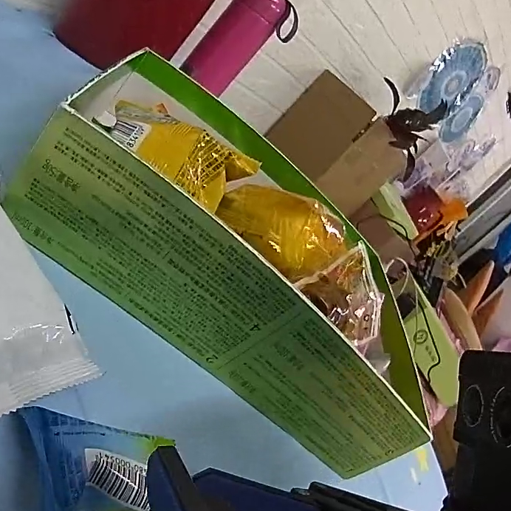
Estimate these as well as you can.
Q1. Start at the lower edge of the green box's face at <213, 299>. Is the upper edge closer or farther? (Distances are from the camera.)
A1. Closer.

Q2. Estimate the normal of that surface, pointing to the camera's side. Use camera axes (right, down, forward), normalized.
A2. (-0.01, 0.53, -0.85)

